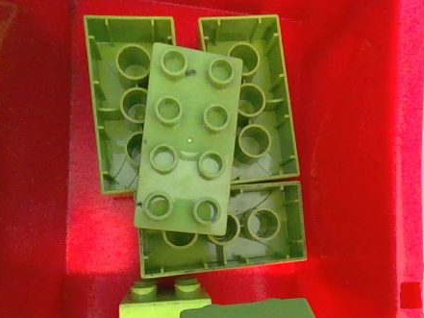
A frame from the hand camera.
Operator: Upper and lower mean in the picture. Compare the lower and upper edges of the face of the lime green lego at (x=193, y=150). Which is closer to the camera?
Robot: Lower
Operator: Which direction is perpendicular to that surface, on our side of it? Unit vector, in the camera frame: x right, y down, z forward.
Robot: (0.11, -0.18, -0.98)
